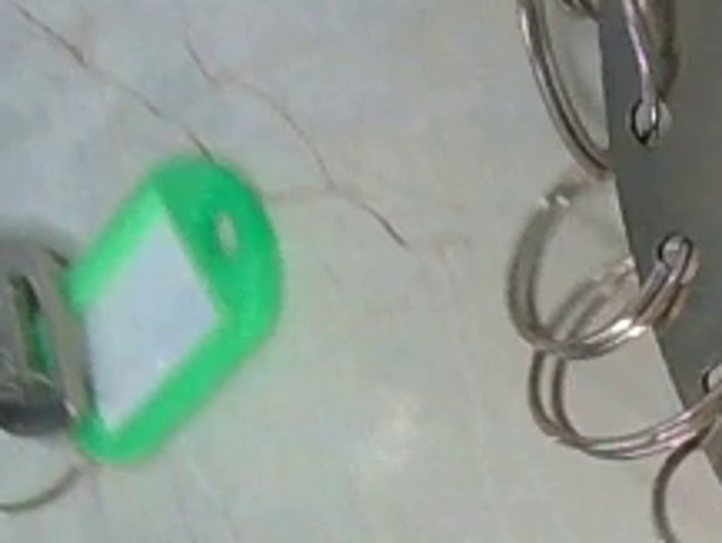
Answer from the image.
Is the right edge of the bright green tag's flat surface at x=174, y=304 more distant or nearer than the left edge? nearer
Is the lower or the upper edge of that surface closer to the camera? the upper edge
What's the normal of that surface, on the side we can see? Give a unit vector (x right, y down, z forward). [-0.77, 0.10, -0.64]
